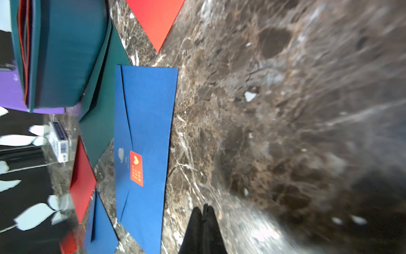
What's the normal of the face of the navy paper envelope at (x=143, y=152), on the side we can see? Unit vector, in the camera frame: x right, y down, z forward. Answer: [-0.56, 0.09, -0.82]
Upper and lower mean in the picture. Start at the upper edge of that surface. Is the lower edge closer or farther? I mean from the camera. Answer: Farther.
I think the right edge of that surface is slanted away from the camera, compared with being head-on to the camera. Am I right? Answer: No.
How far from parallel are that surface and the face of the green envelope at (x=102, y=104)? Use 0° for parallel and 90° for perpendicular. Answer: 0 degrees.
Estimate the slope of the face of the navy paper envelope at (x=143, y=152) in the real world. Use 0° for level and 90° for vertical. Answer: 0 degrees.
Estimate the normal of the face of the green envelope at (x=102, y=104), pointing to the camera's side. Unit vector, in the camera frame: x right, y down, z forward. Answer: [-0.56, 0.09, -0.82]
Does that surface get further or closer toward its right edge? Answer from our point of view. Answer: Closer.
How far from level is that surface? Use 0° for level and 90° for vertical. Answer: 0 degrees.
